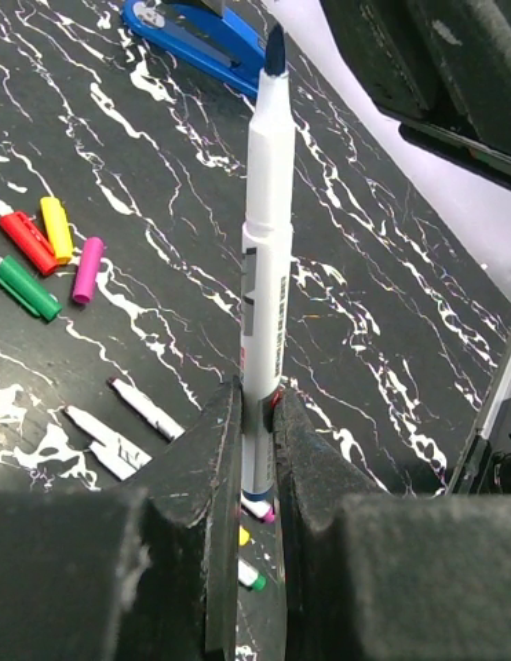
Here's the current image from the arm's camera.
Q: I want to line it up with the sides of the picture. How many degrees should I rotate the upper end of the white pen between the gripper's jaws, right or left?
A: turn it 2° left
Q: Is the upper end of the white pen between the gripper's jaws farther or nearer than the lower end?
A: nearer
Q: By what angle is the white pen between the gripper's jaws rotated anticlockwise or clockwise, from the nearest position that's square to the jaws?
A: 2° clockwise
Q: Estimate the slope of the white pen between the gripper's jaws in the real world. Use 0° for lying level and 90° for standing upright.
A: 52°
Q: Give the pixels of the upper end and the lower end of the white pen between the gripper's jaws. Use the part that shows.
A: (277, 25) and (257, 499)
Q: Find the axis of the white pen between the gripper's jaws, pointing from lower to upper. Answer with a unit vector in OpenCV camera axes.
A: (0.02, -0.77, -0.64)
